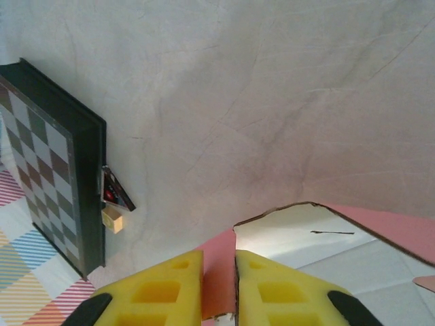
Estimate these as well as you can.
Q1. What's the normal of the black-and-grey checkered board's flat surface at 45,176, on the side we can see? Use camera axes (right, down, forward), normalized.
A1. x=-0.55, y=0.41, z=-0.72

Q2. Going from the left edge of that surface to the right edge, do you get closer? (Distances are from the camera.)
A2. Yes.

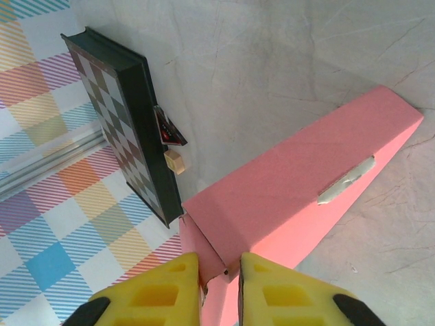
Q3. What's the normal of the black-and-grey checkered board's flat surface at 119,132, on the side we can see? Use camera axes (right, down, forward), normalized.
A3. x=-0.73, y=0.51, z=-0.45

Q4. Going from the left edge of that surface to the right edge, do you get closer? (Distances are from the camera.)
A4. Yes.

